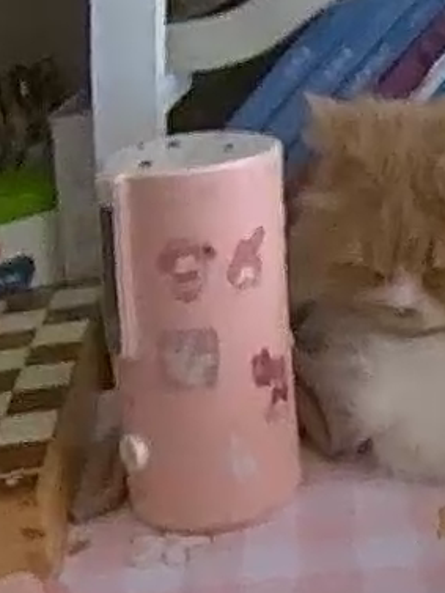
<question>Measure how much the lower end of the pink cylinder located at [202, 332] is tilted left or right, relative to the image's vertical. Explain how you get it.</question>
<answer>Ends: lower [223, 530]; upper [193, 133]
Result: Right by 4°</answer>
